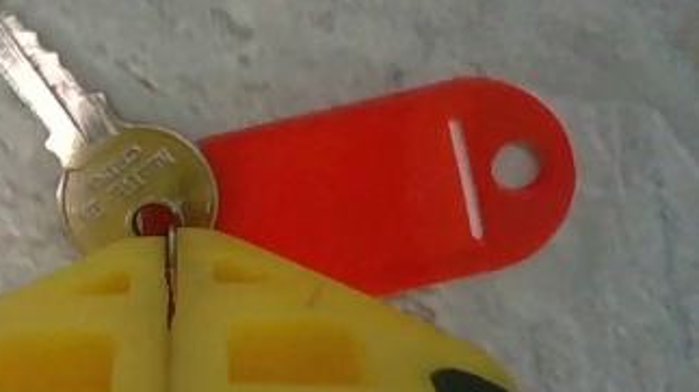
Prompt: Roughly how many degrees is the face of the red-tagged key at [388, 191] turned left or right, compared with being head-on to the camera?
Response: 13 degrees right

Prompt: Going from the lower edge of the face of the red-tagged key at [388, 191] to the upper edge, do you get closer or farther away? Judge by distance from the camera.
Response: Closer

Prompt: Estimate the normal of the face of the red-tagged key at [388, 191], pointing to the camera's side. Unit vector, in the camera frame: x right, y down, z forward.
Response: (0.17, 0.30, -0.94)

